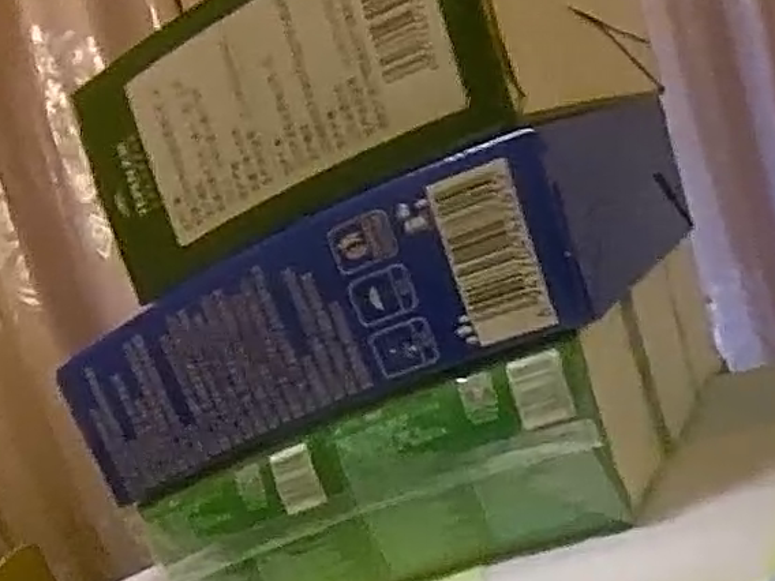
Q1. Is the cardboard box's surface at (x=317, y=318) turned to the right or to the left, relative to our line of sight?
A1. Left

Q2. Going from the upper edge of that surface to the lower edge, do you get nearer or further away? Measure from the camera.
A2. Further away

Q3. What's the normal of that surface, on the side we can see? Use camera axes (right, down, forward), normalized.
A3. x=-0.41, y=0.25, z=-0.88

